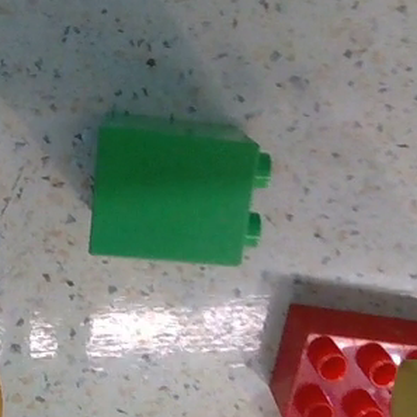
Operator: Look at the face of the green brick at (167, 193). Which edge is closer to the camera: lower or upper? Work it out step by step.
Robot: Normal (right, down, forward): x=0.12, y=0.27, z=-0.96
Result: upper
